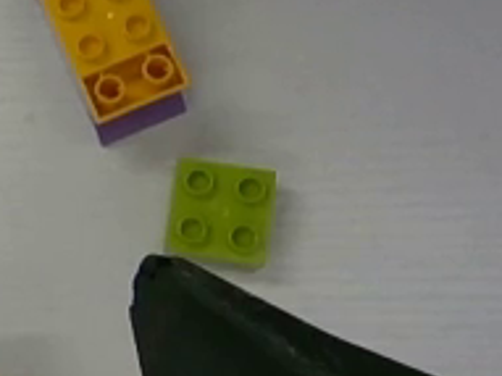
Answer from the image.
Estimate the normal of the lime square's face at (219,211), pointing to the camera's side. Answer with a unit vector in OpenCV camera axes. x=0.07, y=-0.08, z=-0.99
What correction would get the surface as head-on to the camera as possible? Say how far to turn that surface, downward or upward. Turn it 4° down.
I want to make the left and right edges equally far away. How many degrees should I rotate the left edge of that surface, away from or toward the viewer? Turn it 3° away from the viewer.
